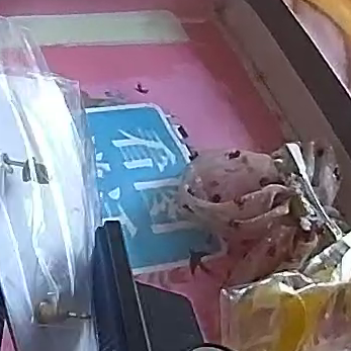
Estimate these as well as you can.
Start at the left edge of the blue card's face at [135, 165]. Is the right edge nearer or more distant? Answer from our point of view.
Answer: more distant
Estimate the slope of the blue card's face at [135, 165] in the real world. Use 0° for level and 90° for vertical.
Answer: 3°
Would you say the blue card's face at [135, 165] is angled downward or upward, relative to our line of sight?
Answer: upward
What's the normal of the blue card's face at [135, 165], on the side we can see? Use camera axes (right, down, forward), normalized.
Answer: [0.35, -0.61, -0.71]
